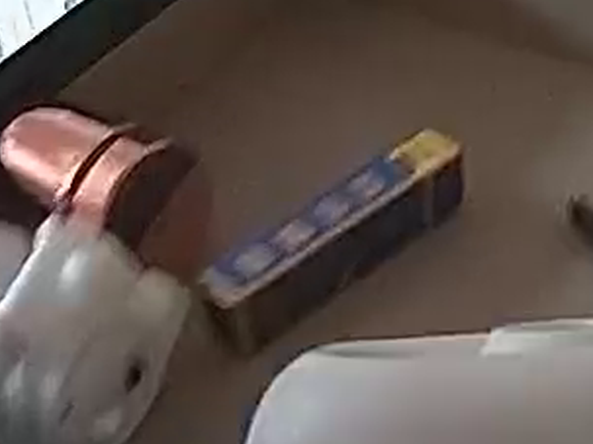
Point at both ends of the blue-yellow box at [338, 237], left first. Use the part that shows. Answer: [212, 322] and [465, 152]
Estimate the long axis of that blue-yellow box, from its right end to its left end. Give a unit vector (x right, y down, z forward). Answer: [-0.77, 0.49, -0.41]
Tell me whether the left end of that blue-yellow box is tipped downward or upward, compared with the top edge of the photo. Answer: down
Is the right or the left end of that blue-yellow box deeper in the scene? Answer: right
